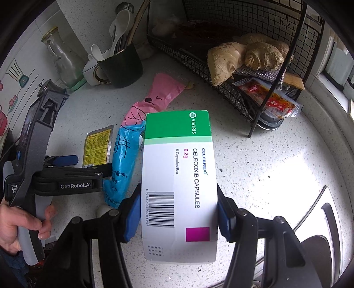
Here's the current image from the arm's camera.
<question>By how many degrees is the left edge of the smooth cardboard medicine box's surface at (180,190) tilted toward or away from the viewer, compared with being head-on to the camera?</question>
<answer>5 degrees away</answer>
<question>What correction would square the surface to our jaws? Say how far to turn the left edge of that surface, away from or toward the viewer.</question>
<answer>turn it 6 degrees toward the viewer</answer>
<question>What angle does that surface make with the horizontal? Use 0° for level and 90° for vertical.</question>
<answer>5 degrees</answer>
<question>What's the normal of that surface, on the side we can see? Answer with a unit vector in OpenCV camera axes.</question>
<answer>x=-0.11, y=-0.40, z=-0.91</answer>
